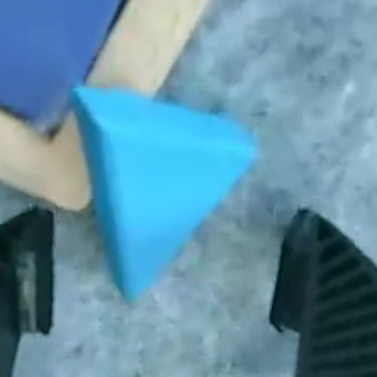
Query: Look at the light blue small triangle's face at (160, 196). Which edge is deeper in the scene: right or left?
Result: The right edge.
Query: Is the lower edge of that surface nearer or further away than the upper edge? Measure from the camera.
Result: Further away.
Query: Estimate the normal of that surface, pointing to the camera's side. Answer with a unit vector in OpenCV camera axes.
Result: (0.42, 0.61, -0.68)
